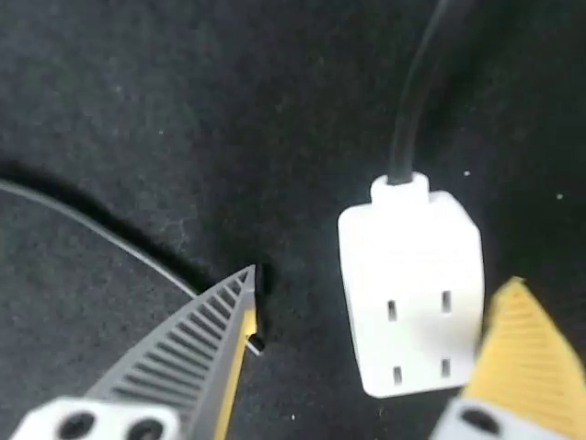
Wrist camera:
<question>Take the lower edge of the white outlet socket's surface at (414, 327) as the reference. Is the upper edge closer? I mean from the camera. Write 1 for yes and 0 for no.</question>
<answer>1</answer>
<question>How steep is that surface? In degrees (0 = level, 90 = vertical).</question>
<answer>4 deg</answer>
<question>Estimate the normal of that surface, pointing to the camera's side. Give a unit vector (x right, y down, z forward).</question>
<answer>(0.01, 0.47, -0.88)</answer>
